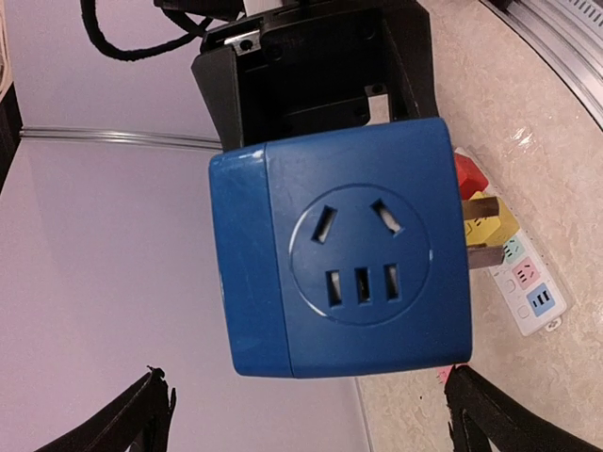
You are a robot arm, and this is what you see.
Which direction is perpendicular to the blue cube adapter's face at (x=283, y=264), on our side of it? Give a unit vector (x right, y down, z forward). x=-0.22, y=0.00, z=-0.98
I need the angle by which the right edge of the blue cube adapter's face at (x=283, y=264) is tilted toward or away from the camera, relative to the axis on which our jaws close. 12° toward
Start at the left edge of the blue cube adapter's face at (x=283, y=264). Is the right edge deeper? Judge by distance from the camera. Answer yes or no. No
